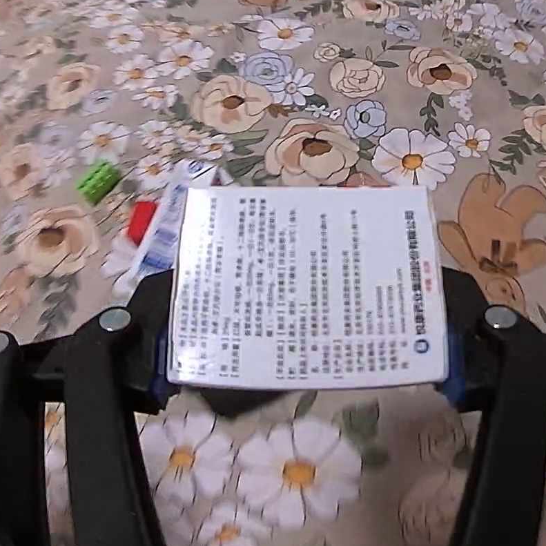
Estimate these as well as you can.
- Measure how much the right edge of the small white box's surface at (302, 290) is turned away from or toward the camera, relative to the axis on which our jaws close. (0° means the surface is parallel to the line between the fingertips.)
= Toward the camera by 2°
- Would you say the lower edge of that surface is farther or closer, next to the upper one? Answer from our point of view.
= Closer
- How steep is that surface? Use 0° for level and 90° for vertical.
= 9°
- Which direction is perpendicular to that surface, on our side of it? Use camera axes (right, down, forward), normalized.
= [-0.10, -0.25, -0.96]
